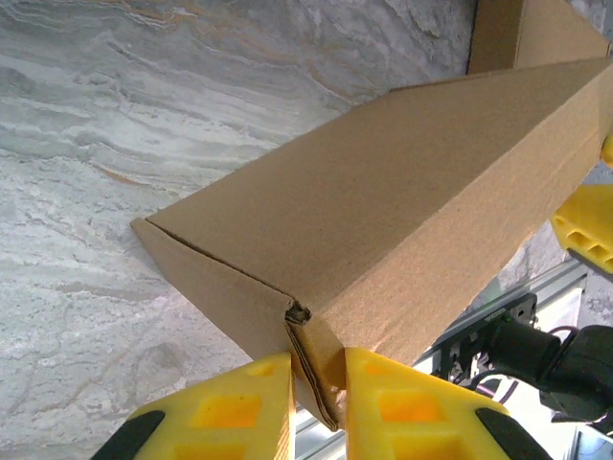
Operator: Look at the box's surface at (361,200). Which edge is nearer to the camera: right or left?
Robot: the right edge
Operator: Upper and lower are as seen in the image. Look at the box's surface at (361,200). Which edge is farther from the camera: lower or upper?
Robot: the upper edge
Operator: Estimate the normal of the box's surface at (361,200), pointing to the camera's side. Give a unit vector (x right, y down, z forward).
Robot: (-0.30, -0.85, -0.44)
